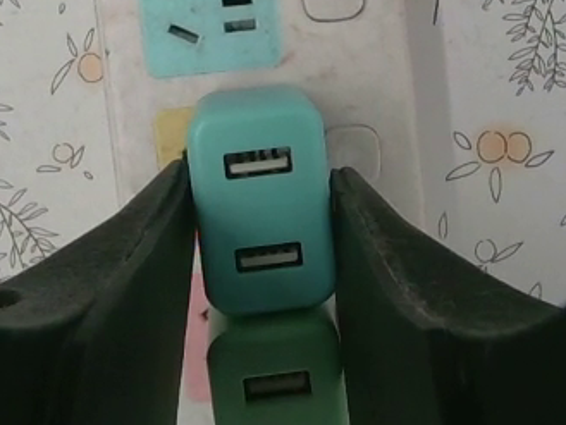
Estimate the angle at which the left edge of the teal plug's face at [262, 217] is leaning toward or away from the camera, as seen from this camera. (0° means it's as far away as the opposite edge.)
toward by 4°
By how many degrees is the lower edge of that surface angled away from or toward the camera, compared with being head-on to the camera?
away by 14°
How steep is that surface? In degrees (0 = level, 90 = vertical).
4°
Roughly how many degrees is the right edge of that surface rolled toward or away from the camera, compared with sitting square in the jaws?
away by 5°
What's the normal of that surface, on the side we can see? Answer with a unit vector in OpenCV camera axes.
[0.10, 0.23, -0.97]
